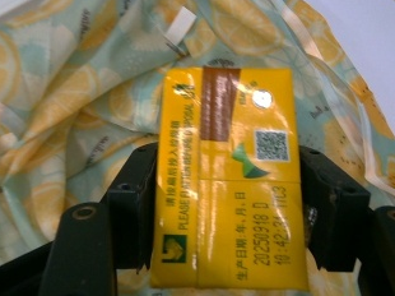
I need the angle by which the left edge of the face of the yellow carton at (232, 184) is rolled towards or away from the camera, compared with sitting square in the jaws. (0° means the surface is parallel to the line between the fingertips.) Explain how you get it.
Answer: Normal (right, down, forward): (0.00, -0.26, -0.97)
Line between the fingertips: (1.00, 0.01, 0.01)
Result: 1° away
